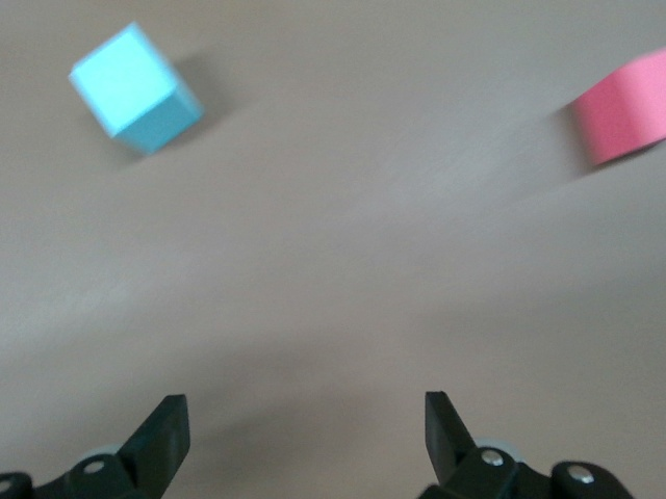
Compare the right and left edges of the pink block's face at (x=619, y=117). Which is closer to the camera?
right
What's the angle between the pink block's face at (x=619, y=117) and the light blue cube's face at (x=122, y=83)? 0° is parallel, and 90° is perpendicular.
88 degrees
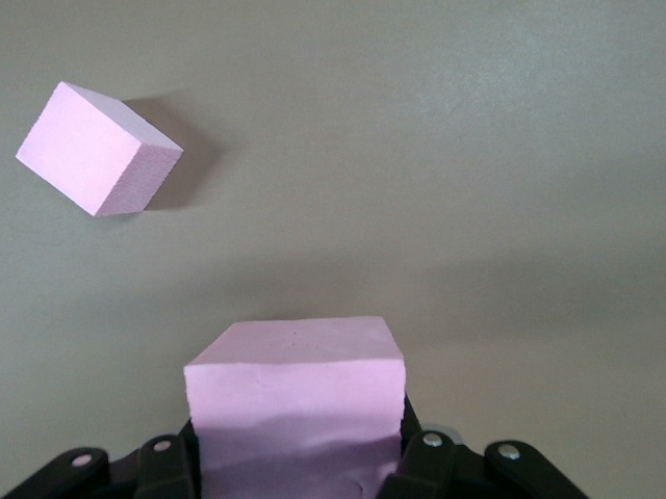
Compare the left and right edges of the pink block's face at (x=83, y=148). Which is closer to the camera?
right
